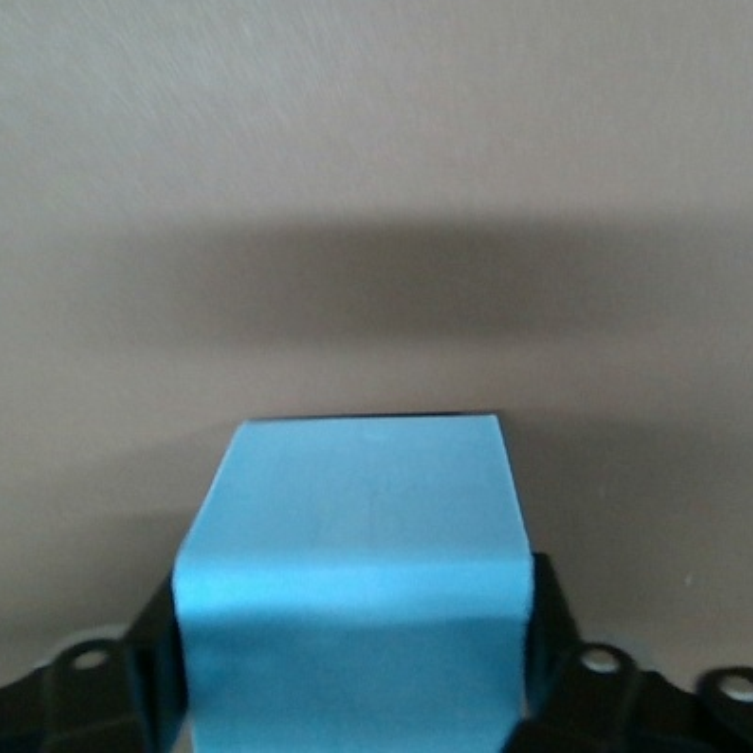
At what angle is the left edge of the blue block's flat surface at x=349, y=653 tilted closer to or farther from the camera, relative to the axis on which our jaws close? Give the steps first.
Normal (right, down, forward): [0.00, 0.27, -0.96]
Line between the fingertips: [1.00, -0.02, -0.06]
Result: 3 degrees closer
